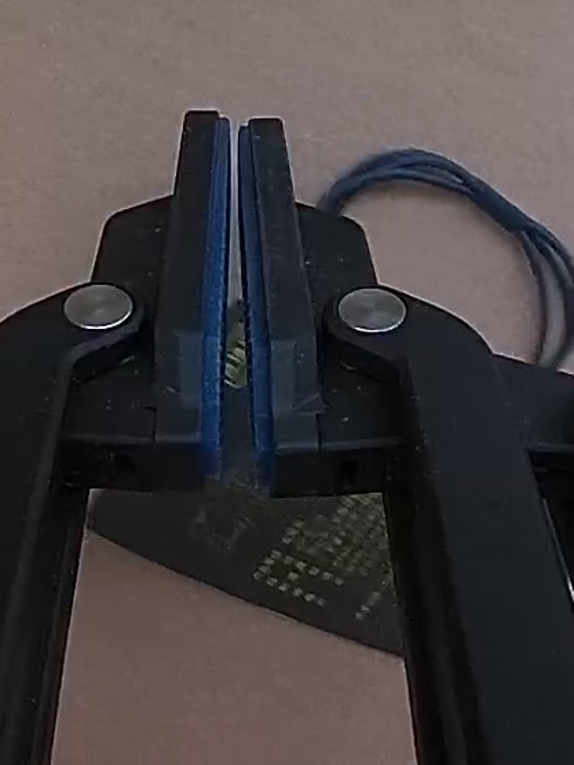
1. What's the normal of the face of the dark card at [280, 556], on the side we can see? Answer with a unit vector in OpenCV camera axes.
[0.27, 0.23, -0.94]
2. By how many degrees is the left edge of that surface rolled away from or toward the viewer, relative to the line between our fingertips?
11° toward the viewer.
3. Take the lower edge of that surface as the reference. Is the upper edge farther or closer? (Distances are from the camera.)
Closer.
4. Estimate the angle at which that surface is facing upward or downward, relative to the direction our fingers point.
34° upward.
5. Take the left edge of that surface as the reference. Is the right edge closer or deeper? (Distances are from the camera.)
Deeper.
